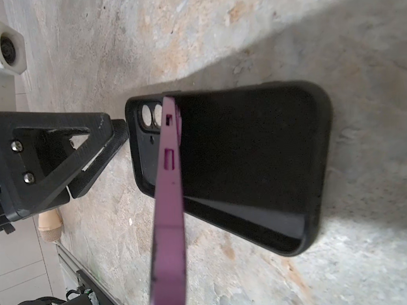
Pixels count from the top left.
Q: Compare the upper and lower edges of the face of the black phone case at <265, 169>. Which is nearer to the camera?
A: The upper edge.
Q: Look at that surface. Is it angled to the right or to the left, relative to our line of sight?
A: To the left.
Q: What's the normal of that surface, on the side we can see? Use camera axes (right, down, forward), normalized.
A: (-0.71, 0.17, -0.68)
